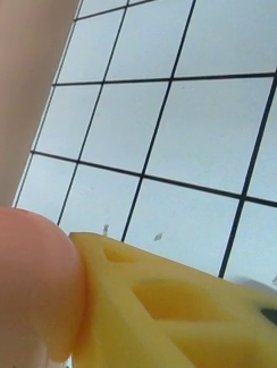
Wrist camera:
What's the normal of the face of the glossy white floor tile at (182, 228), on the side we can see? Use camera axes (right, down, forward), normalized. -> x=-0.68, y=-0.27, z=-0.69
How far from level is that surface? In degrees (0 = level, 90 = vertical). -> 0 degrees
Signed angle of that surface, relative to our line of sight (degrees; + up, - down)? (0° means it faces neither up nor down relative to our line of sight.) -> 16
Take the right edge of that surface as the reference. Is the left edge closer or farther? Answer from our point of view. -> farther
